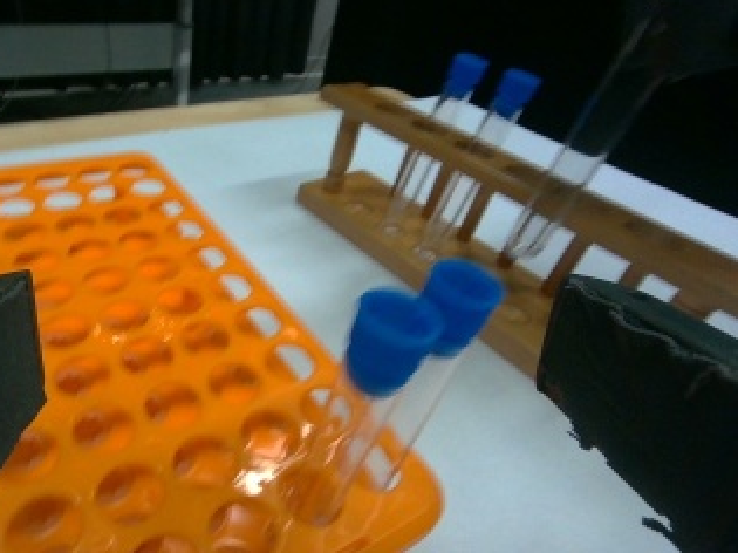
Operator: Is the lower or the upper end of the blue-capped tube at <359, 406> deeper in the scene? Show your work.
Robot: Ends: lower <303, 523>; upper <410, 294>
Axis, upper to lower (right, down, forward): x=-0.27, y=0.74, z=0.62
Result: lower
